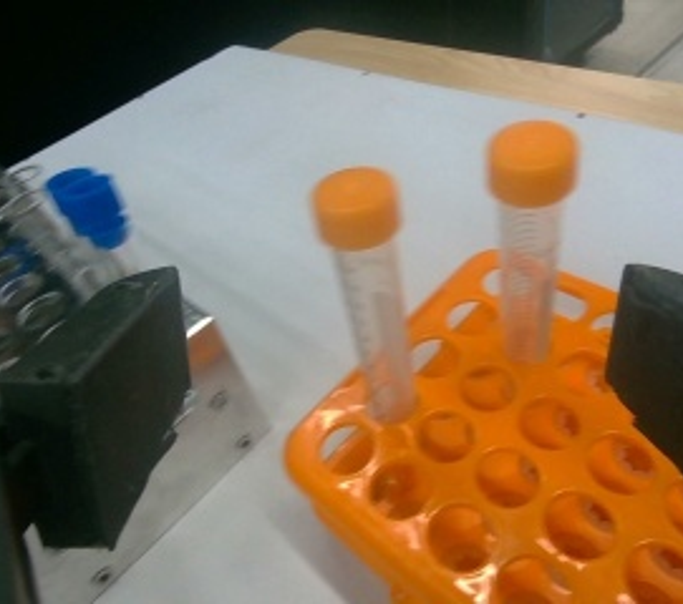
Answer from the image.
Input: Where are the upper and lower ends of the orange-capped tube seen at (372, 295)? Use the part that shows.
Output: (349, 169) and (395, 422)
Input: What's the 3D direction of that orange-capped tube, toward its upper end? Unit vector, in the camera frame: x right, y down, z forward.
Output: [-0.17, -0.71, -0.69]
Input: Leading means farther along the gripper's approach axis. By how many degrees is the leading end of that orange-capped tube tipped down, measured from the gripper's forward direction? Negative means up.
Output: 63
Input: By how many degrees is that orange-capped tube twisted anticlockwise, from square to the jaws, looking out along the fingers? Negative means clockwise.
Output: 10
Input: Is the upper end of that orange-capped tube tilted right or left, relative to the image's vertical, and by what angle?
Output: Left by 10 degrees
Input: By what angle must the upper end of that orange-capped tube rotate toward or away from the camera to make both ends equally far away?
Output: Turn it away from the camera by 46 degrees
